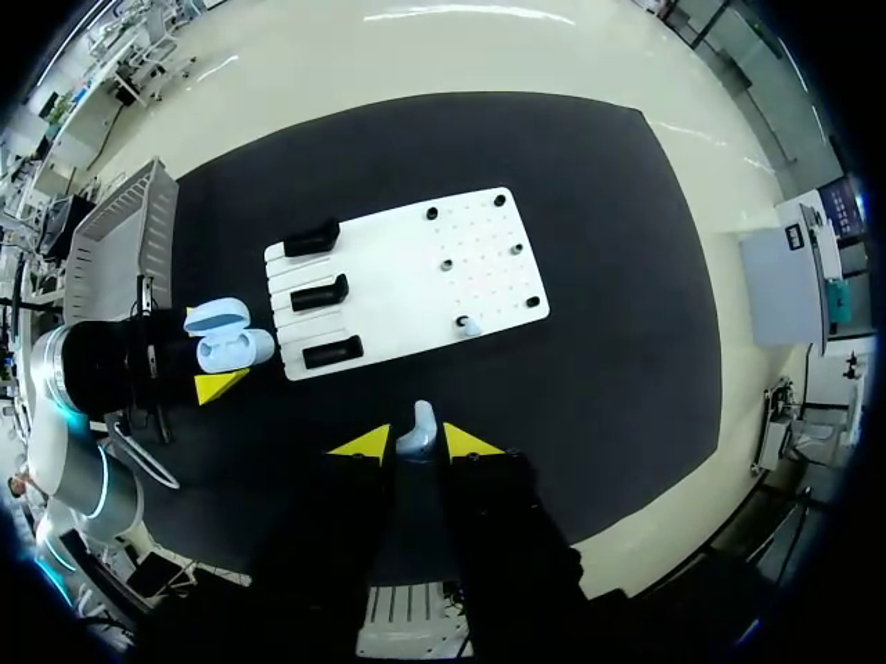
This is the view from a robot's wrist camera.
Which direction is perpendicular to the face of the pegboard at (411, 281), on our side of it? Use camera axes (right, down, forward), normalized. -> (0.08, -0.04, -1.00)
